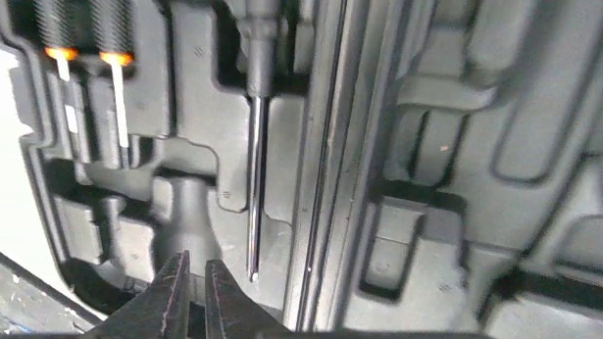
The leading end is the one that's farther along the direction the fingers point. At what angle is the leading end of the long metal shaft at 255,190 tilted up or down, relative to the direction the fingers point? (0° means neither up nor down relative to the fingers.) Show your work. Ends: upper 259,96; lower 252,281
Axis, lower to upper (right, down, forward): [0.07, -0.91, -0.41]
Fingers: [-0.15, -0.70, 0.70]
Result: 70° up
